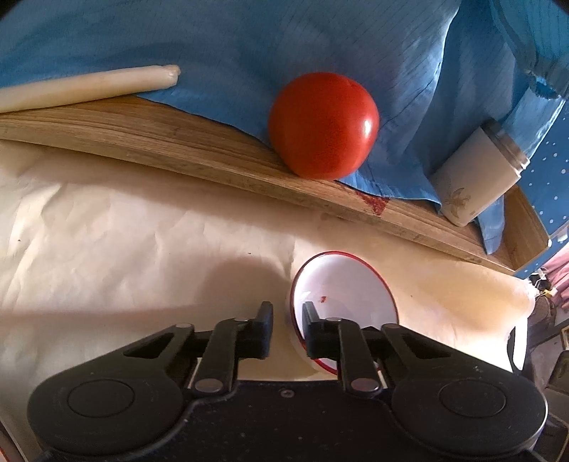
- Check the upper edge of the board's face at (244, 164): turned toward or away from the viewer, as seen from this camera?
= Away
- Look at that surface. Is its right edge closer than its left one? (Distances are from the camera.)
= Nope
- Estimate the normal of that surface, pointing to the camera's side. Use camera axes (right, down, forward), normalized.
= x=0.38, y=-0.48, z=-0.79
